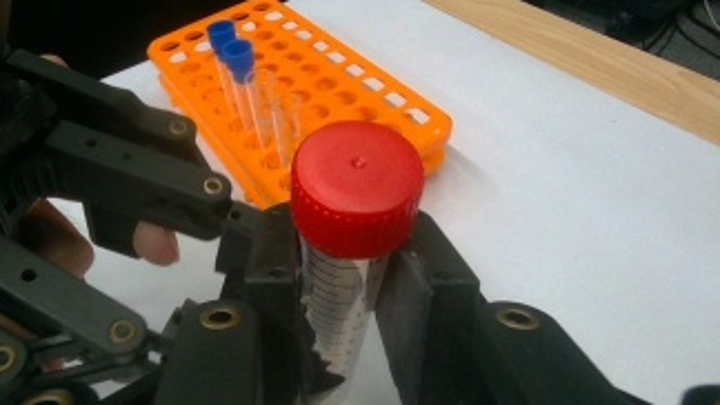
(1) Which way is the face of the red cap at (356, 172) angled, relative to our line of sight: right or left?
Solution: right
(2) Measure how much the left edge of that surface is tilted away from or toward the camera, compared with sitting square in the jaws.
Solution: toward by 1°
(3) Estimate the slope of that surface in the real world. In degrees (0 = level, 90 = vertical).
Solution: 10°
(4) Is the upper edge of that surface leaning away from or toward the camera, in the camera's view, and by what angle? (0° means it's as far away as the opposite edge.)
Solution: away by 42°
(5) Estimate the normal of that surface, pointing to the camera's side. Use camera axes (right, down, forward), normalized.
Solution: x=0.13, y=-0.62, z=-0.78
